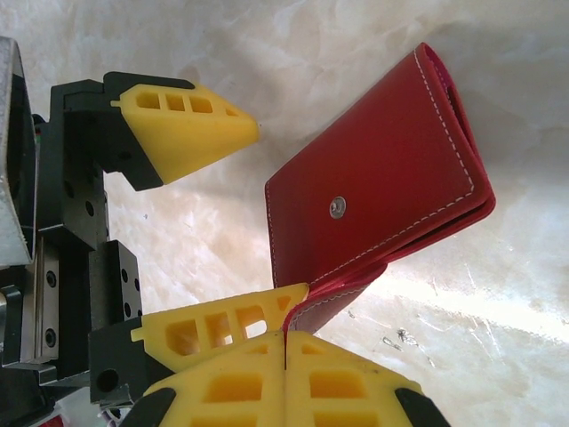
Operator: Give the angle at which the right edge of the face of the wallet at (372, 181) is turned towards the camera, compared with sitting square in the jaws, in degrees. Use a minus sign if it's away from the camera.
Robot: 55
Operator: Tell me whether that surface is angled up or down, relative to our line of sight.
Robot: up
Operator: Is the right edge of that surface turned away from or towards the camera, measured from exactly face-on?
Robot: towards
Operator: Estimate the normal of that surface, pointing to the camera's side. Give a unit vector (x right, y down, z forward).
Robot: x=-0.82, y=-0.21, z=-0.53
